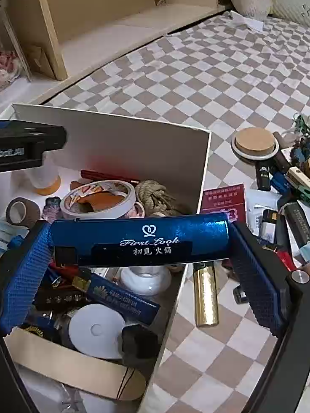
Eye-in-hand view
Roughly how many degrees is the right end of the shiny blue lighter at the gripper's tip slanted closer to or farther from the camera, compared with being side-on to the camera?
Farther by 1 degree.

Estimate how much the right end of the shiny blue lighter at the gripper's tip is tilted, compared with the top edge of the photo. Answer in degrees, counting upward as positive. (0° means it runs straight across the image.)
3

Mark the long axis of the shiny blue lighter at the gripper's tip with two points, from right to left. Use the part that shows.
(x=228, y=234) and (x=50, y=245)

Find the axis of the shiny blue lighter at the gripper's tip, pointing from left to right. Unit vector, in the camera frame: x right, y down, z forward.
x=1.00, y=-0.07, z=0.07

